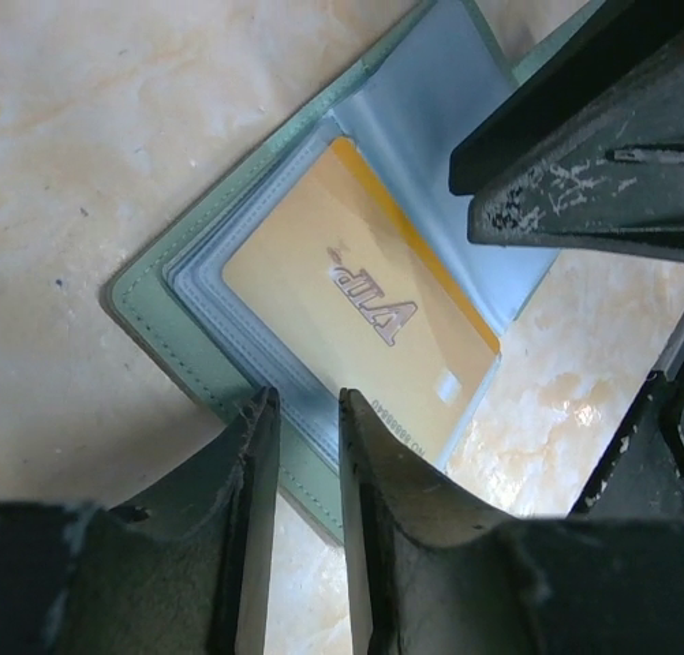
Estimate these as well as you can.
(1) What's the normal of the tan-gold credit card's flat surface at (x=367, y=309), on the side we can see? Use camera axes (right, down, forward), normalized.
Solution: (0.57, -0.04, -0.82)
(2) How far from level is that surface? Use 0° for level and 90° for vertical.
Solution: 4°.
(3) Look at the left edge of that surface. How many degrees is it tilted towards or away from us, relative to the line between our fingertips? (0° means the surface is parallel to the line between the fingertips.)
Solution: 31° towards.
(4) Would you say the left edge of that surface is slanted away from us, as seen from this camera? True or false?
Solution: False.
